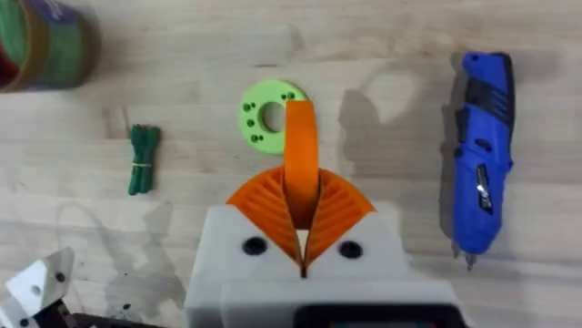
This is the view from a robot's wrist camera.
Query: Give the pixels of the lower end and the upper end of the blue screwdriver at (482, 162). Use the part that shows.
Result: (470, 271) and (495, 50)
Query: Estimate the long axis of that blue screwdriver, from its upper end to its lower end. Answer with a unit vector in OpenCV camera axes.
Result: (-0.06, 0.99, 0.11)
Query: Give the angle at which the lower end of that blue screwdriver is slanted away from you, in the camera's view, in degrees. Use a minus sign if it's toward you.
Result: 4
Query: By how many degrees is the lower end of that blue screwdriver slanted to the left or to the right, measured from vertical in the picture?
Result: left by 7 deg
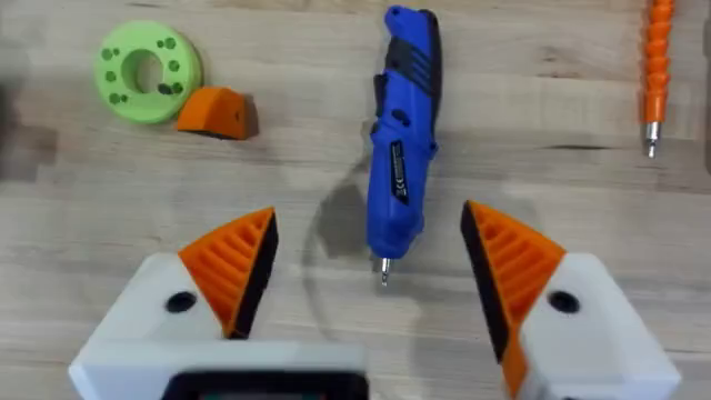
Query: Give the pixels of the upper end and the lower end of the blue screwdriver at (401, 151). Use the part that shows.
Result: (419, 7) and (384, 285)
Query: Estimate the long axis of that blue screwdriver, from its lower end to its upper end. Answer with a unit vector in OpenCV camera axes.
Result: (0.12, -0.99, -0.02)
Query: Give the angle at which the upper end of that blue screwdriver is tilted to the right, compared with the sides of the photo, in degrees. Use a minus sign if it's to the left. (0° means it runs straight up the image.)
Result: 7
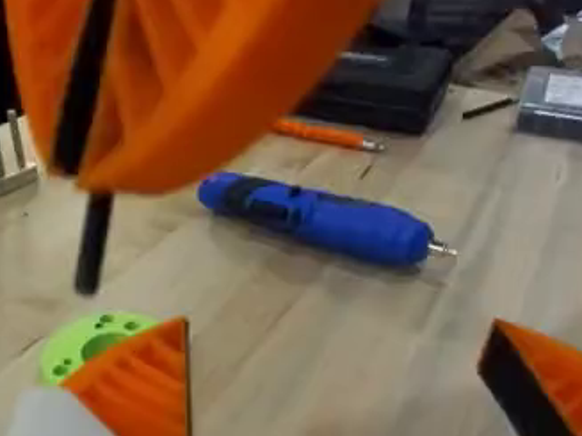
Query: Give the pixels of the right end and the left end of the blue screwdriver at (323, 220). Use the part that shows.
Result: (455, 258) and (199, 183)
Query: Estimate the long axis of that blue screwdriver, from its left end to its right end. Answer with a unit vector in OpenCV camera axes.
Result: (0.88, 0.27, -0.38)
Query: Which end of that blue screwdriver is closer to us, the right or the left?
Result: right
